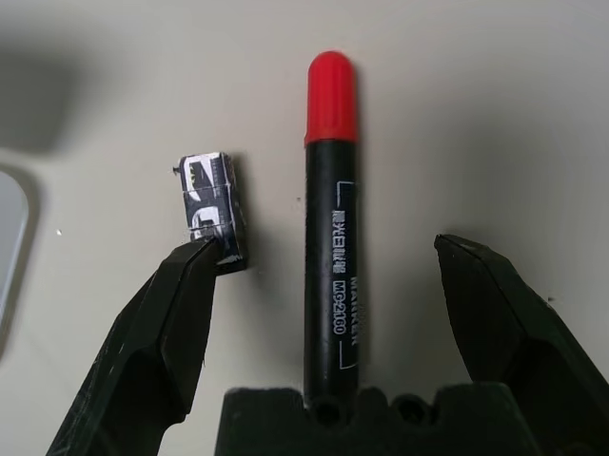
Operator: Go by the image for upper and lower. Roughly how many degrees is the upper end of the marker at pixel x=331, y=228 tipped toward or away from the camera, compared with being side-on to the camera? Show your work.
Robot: Ends: upper x=330, y=51; lower x=331, y=405
Axis, lower to upper (right, down, forward): (0.00, -1.00, 0.09)
Result: 6 degrees away from the camera.
